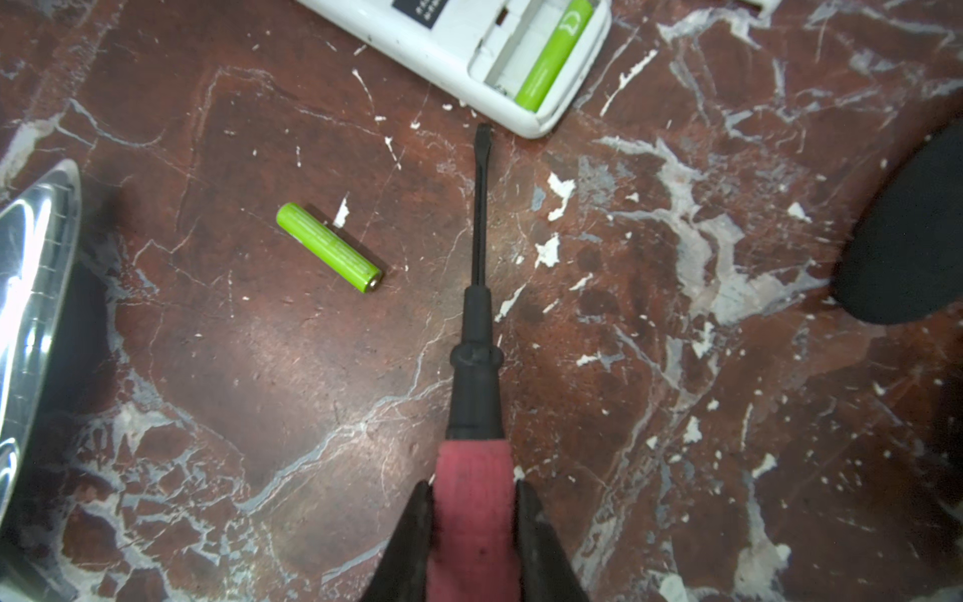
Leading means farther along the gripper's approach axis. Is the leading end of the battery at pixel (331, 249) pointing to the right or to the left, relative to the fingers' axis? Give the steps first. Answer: Ends: left (280, 207); right (376, 285)
Axis, right to left (right, down, forward): x=-0.80, y=-0.60, z=0.04
Fingers: x=-0.04, y=-0.44, z=0.89
Result: left
